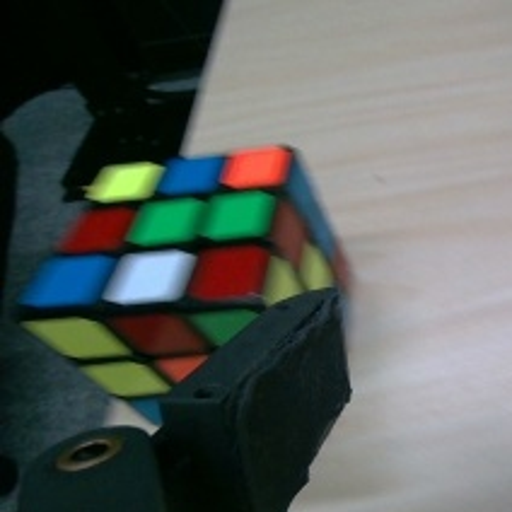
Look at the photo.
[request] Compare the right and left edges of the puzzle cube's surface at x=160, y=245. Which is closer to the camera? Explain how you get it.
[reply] Normal (right, down, forward): x=-0.39, y=-0.64, z=-0.66
Result: The right edge
